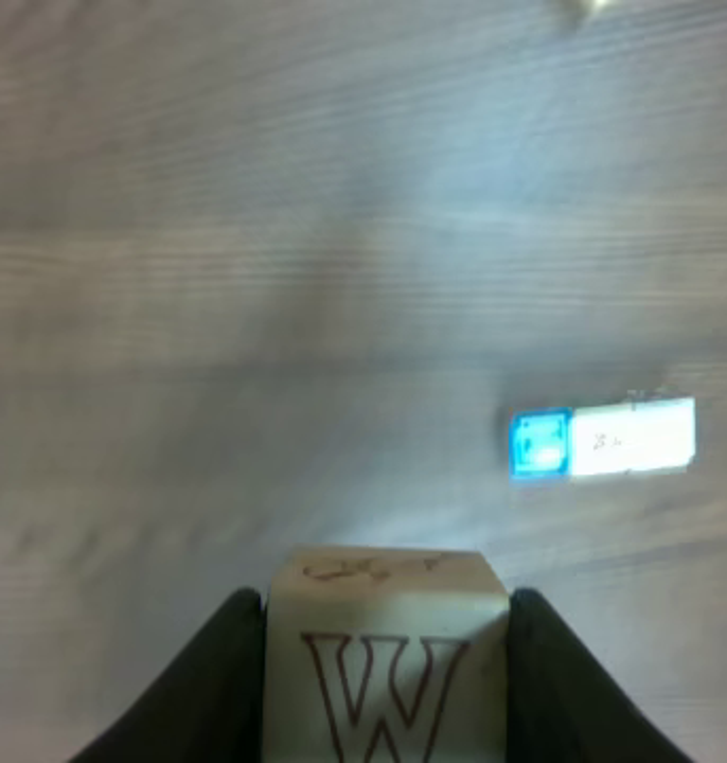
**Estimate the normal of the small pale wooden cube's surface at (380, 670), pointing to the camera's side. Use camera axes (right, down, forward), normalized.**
[0.02, 0.00, -1.00]

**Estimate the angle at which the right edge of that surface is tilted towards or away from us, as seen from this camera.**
away by 3 degrees

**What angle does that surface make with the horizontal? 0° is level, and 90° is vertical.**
11 degrees

